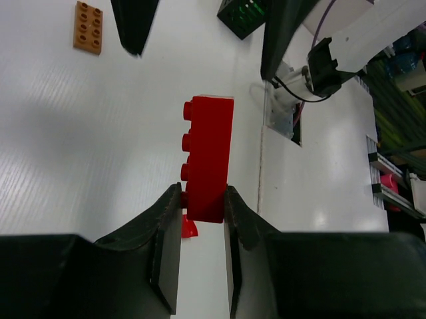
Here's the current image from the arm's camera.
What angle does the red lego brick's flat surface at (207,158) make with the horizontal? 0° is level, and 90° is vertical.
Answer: 53°
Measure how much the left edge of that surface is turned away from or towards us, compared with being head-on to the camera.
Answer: 7° away from us
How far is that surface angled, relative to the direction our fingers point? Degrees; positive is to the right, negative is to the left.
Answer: -7
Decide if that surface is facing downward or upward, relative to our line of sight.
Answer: downward
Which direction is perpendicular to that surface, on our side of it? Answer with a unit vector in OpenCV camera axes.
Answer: [-0.10, 0.24, -0.96]
